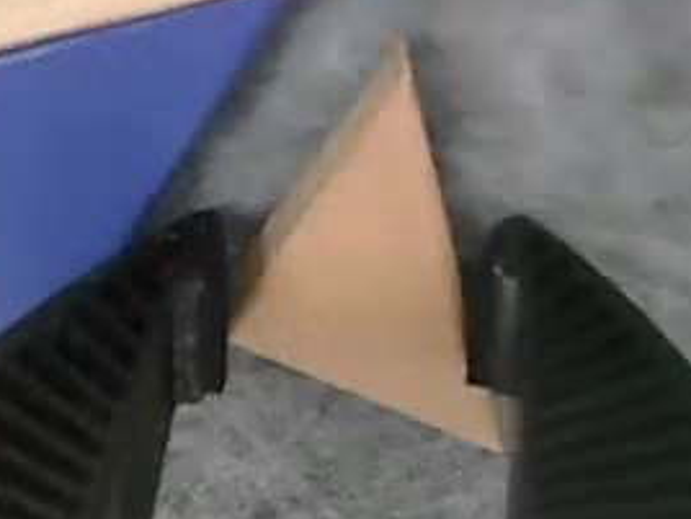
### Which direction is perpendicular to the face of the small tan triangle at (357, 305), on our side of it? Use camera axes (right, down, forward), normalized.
x=-0.01, y=0.54, z=-0.84

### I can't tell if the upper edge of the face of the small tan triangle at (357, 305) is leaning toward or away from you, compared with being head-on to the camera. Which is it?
Toward.

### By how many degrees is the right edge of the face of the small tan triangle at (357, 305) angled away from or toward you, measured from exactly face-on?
0 degrees.

